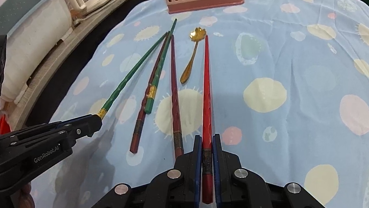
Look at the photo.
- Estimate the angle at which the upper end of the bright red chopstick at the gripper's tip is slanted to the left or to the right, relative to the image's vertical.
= 0°
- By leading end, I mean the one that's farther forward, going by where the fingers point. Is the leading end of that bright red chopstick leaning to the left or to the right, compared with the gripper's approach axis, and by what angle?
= 1° left
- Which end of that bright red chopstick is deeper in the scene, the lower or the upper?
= upper
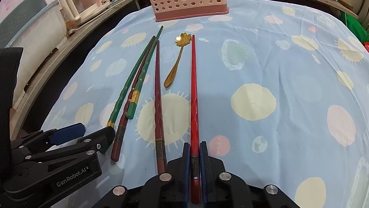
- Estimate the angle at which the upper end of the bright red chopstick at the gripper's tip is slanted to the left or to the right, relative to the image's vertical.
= 1° left
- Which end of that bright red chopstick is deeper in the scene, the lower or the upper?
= upper
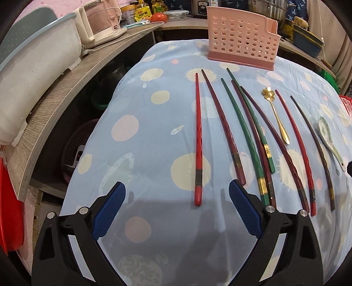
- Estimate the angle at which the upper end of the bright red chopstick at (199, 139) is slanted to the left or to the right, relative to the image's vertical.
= 1° left
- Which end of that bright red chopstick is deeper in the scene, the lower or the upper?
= upper
